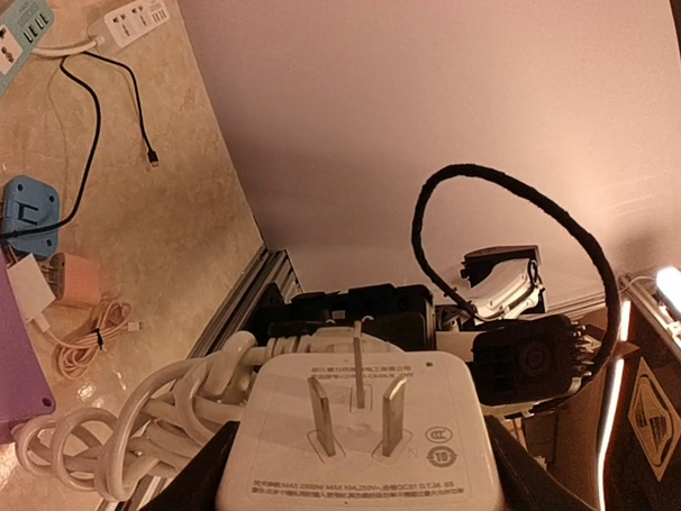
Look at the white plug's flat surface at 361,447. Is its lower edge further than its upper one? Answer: No.
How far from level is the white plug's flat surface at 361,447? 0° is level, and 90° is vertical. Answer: 76°.
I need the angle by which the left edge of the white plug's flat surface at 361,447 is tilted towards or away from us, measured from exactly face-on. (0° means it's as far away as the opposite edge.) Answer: 2° away from us.
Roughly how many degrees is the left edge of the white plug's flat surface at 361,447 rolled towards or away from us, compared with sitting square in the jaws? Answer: 1° away from us.
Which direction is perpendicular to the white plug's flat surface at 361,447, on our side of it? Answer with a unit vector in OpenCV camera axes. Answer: (-0.06, -0.88, -0.47)
